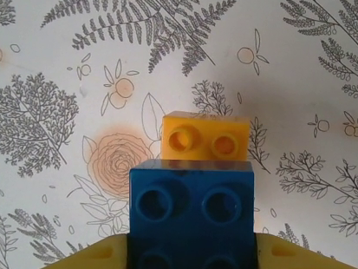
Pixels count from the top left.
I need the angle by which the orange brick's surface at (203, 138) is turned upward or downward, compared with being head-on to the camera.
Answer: down by 5°
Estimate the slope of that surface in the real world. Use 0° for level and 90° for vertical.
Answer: 8°
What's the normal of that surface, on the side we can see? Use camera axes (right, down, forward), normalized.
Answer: (-0.13, 0.08, -0.99)
